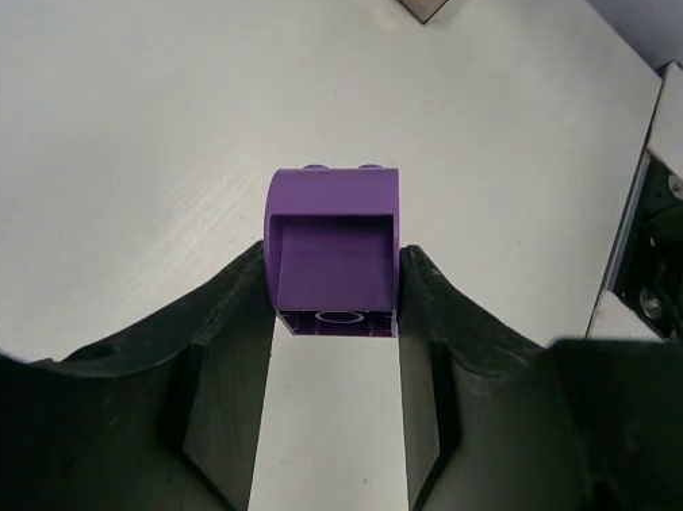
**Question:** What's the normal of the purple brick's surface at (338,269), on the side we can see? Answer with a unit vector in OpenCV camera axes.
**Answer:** x=-0.13, y=0.00, z=-0.99

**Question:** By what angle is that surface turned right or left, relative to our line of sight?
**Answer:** Left by 8°.

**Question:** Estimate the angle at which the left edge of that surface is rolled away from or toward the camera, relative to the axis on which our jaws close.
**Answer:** Away by 6°.

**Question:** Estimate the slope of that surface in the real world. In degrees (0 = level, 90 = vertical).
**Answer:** 37°.

